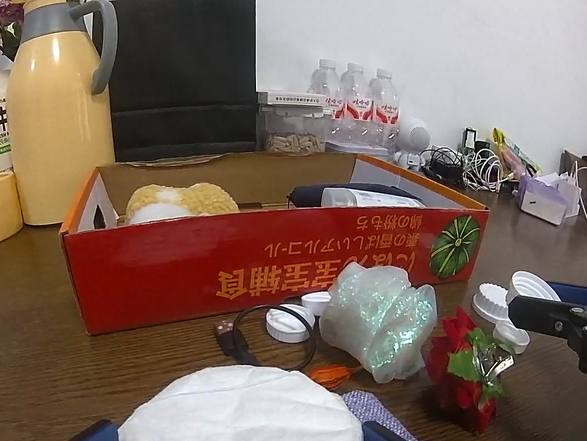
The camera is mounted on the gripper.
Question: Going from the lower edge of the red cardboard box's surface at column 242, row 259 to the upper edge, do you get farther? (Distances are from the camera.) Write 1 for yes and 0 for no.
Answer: 0

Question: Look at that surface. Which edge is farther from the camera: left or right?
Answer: the right edge

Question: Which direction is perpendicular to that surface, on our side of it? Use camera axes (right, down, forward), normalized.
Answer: [0.38, 0.39, -0.84]

